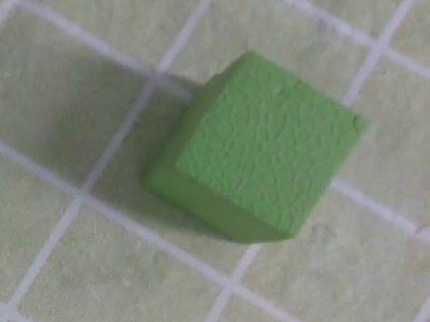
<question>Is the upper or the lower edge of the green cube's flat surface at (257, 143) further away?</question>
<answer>the upper edge</answer>
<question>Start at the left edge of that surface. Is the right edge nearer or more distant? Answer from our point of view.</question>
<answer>more distant</answer>
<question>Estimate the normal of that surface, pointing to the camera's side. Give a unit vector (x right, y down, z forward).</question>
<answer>x=0.31, y=-0.16, z=-0.94</answer>
